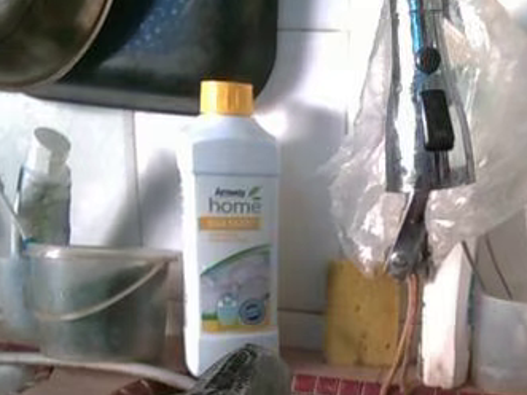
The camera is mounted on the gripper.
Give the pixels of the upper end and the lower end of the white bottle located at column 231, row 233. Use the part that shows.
column 225, row 82 and column 236, row 374
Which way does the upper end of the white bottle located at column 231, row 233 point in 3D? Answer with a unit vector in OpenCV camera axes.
x=0.00, y=-1.00, z=-0.05
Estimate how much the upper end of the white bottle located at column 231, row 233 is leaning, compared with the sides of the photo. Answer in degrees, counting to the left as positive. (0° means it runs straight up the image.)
2
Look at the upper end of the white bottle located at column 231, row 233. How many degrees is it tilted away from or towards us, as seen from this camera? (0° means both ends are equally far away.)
Towards by 6°
